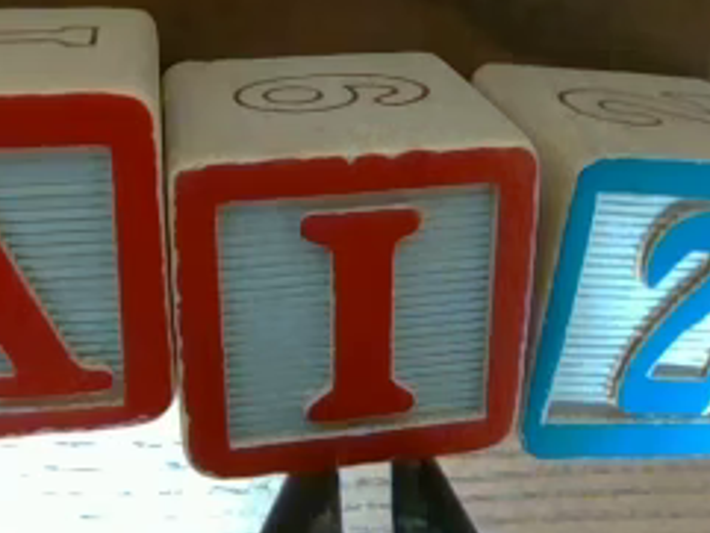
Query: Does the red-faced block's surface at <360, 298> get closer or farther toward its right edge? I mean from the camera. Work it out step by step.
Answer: Normal (right, down, forward): [0.16, 0.47, -0.87]
Result: farther
